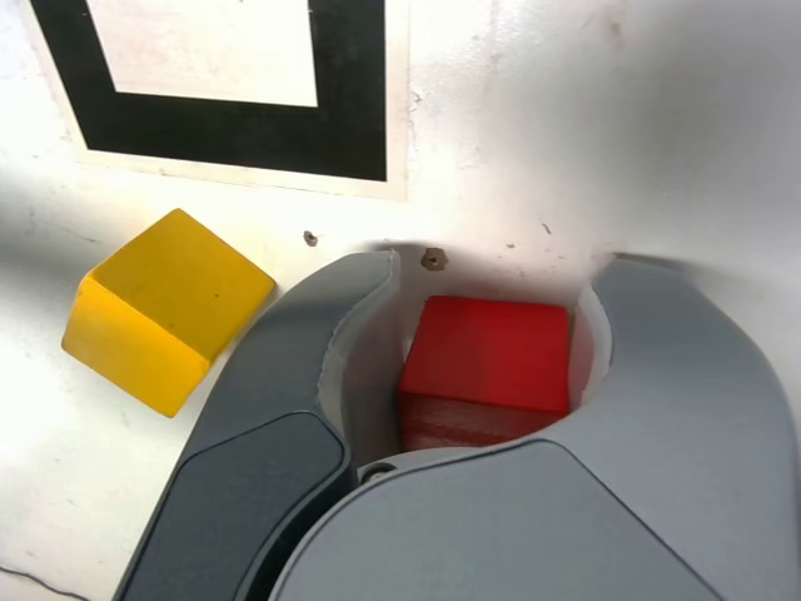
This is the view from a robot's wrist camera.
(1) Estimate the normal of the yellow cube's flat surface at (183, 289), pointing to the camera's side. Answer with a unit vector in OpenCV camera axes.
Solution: [0.59, -0.53, -0.61]
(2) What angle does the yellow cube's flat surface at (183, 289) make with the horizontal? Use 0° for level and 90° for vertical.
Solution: 89 deg.
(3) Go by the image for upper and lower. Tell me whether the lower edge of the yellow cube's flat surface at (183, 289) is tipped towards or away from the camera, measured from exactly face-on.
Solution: Towards.
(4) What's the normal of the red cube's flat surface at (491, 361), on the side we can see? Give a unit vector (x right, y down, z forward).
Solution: [-0.07, -0.79, -0.60]
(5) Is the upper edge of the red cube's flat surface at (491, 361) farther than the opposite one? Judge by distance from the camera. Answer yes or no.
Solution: Yes.
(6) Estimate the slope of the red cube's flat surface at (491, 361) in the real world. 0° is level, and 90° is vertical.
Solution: 89 deg.
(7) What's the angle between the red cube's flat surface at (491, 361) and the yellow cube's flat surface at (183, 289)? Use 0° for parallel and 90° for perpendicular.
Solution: 42 deg.
